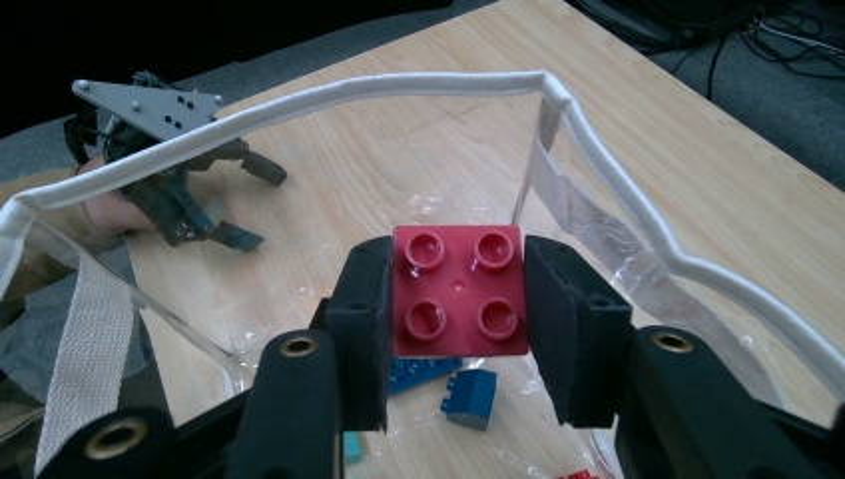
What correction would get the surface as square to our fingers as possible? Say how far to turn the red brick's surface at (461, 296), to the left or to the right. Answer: turn it 1 degree right
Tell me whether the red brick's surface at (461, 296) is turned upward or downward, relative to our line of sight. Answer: up
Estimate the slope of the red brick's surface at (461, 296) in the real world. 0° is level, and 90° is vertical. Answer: 16 degrees
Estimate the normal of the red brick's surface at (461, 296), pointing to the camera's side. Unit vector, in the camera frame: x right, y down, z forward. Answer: (0.00, -0.27, -0.96)
